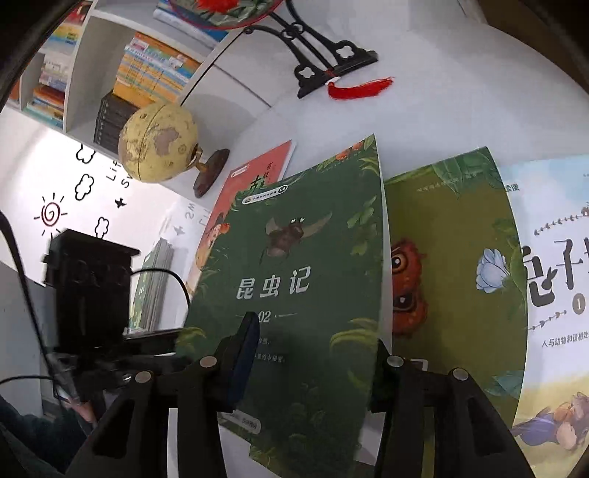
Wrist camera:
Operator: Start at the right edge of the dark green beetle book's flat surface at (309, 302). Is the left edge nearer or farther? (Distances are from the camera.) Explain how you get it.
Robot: Normal (right, down, forward): x=-0.58, y=-0.53, z=-0.61
Result: Farther.
